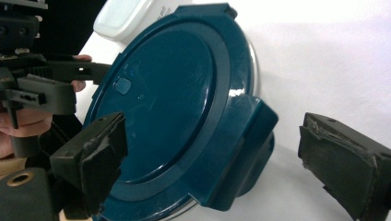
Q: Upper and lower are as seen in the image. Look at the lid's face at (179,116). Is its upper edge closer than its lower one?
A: no
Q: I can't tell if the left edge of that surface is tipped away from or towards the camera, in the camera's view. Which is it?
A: away
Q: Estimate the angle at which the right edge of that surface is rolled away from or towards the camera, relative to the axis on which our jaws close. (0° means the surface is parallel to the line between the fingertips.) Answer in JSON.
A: {"direction": "towards", "degrees": 36}
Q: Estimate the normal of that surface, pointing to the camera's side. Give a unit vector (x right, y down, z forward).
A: x=-0.58, y=-0.36, z=-0.73
